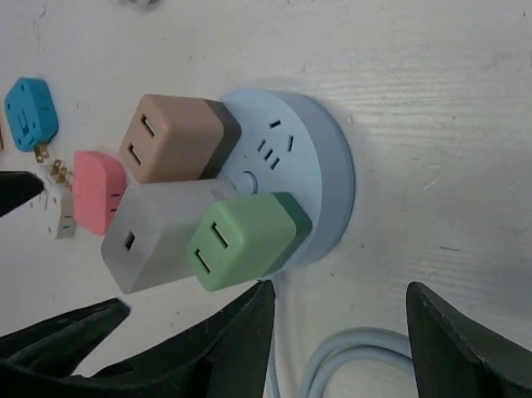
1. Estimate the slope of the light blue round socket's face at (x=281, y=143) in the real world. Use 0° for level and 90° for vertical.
5 degrees.
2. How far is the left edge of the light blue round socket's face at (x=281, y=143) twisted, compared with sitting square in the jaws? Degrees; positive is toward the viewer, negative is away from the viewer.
-29
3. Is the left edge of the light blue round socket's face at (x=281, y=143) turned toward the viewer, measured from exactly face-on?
Nope.
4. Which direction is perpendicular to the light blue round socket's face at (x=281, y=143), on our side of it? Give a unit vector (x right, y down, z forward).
x=-0.64, y=0.03, z=-0.77
